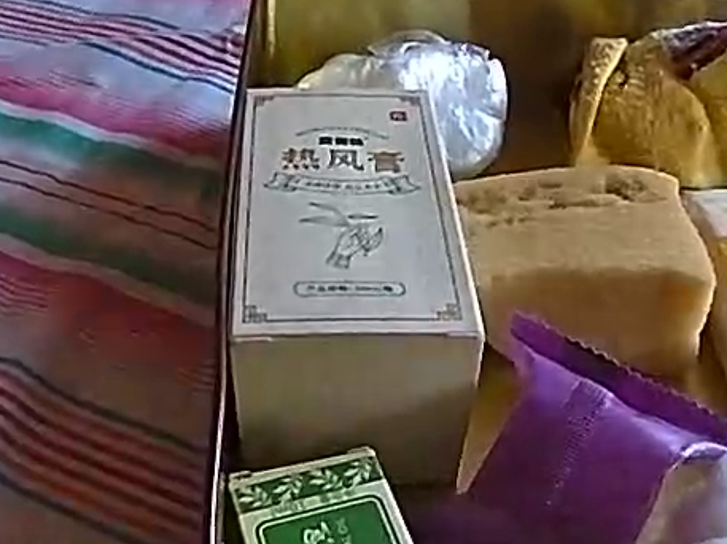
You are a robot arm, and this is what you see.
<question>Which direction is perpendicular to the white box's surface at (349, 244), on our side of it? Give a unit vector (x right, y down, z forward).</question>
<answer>[0.06, -0.75, -0.65]</answer>
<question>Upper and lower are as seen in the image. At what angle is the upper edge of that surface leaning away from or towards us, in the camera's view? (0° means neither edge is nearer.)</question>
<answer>Away from us by 51°.</answer>
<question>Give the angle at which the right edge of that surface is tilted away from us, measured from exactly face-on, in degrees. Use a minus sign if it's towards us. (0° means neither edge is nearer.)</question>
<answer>5</answer>
